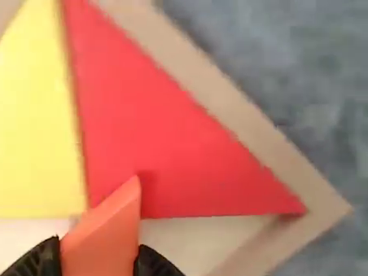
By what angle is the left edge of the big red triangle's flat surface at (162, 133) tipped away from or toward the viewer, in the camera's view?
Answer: 7° toward the viewer.
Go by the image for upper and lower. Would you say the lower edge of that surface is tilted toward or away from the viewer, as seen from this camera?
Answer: Away from the viewer.
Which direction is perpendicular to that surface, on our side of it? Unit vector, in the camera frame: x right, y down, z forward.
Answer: [0.18, 0.30, -0.94]
